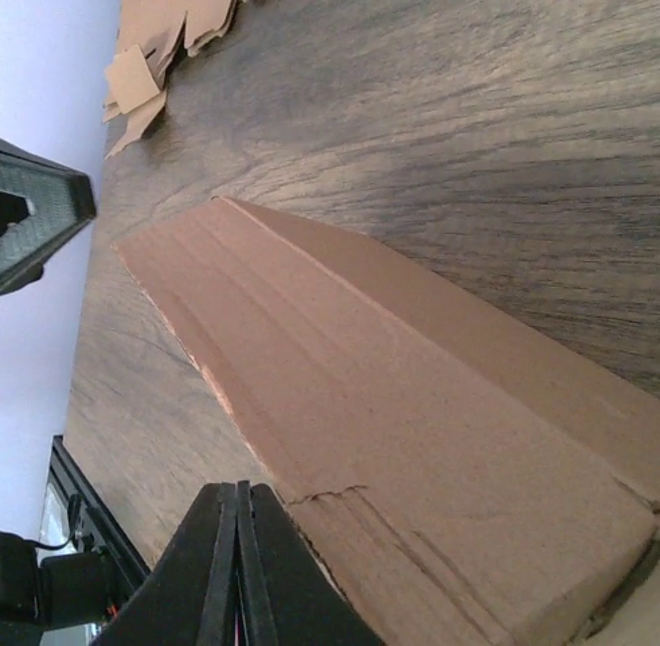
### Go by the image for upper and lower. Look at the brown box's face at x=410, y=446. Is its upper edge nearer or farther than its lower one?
farther

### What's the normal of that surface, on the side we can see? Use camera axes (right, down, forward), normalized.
[-0.07, -0.79, -0.61]

